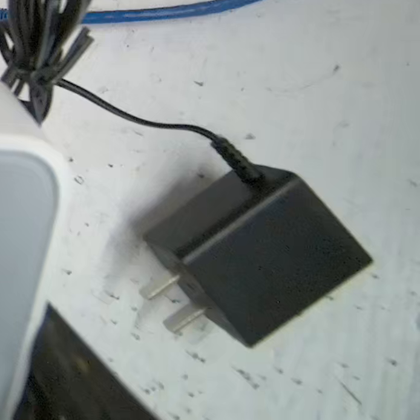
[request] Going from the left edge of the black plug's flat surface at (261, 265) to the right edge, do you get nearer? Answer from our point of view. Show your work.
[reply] Normal (right, down, forward): (0.48, 0.18, -0.86)
Result: no
